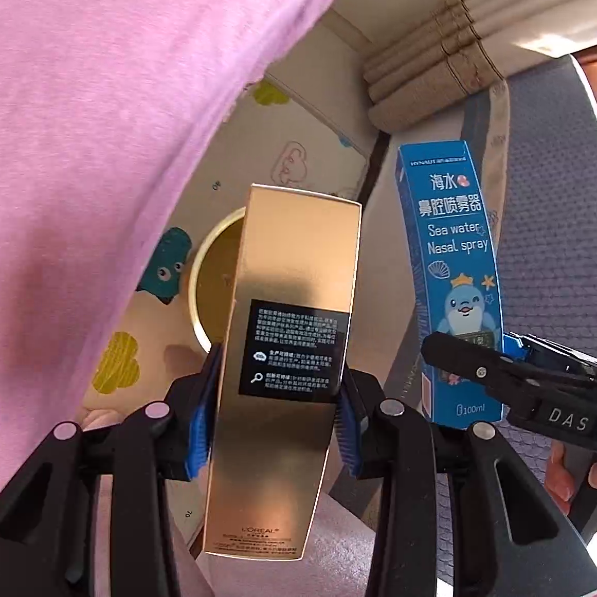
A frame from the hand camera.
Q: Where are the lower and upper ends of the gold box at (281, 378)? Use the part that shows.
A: (252, 561) and (306, 191)
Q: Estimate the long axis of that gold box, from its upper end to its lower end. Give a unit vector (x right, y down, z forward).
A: (-0.13, 0.99, -0.05)
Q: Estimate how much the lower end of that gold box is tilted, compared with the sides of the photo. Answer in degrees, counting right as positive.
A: -8
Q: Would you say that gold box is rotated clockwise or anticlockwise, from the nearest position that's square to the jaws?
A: Clockwise.
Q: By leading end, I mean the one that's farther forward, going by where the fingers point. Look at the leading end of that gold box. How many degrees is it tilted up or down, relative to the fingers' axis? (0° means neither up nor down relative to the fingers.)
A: Up by 68°.
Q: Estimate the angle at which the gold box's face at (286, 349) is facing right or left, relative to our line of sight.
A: Right by 8°.
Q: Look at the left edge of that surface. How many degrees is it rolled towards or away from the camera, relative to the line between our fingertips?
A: Towards by 5°.
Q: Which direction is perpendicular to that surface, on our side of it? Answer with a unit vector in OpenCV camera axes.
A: (0.18, -0.02, -0.98)
